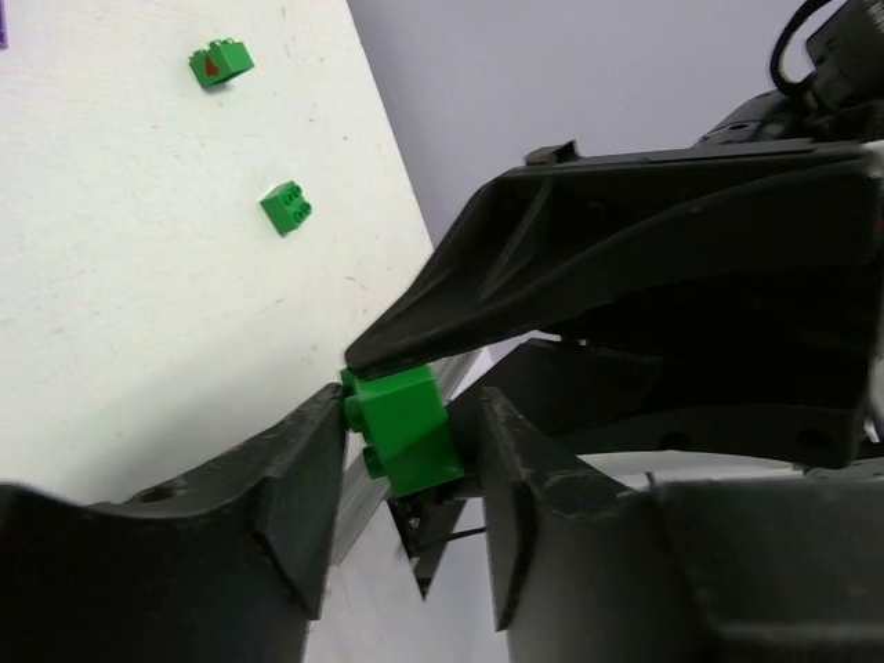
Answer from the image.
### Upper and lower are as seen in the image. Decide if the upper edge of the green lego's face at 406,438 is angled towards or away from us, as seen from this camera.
Towards

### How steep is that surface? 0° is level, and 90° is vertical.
64 degrees

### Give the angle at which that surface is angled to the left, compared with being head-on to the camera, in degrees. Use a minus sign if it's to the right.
-9

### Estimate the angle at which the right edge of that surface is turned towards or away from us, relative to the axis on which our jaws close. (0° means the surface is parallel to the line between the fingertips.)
Away by 11 degrees

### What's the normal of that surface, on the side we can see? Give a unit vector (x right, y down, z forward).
x=0.19, y=0.39, z=-0.90

